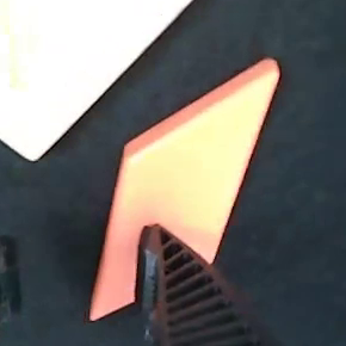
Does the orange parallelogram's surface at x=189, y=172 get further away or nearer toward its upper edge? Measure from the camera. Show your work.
Normal (right, down, forward): [0.12, 0.45, -0.88]
Result: nearer
